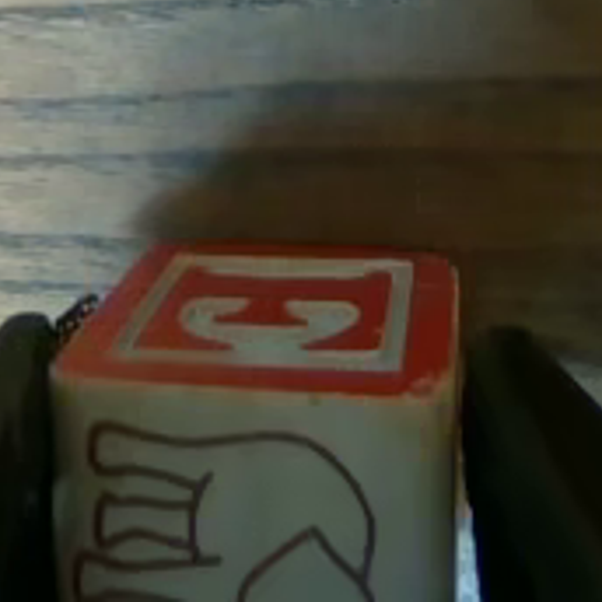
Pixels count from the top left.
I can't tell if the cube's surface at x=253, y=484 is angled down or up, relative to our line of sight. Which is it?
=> Down.
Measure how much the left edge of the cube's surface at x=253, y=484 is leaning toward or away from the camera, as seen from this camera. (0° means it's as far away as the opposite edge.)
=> Away by 6°.
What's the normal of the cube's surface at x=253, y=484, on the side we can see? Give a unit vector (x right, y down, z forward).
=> [-0.06, 0.33, -0.94]
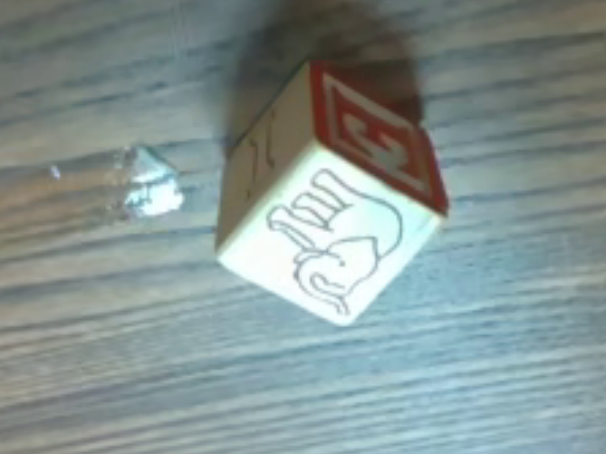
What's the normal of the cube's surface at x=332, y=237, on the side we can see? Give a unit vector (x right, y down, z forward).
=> [0.02, 0.63, -0.78]
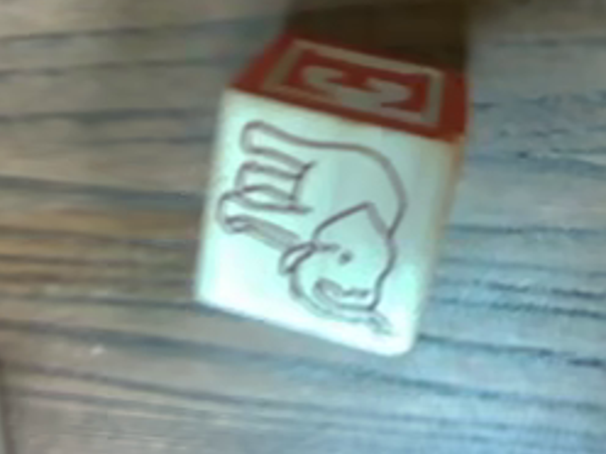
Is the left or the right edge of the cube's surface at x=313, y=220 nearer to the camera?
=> Right.
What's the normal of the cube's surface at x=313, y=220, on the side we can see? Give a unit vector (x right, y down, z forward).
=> [-0.21, 0.45, -0.87]
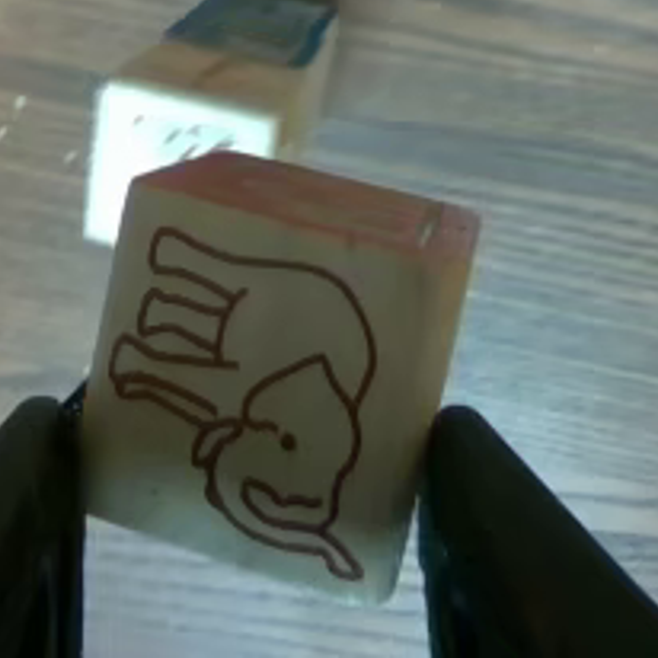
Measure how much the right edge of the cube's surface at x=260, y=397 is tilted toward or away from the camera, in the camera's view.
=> Toward by 9°.
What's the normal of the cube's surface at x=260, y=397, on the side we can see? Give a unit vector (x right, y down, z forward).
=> [-0.08, 0.18, -0.98]
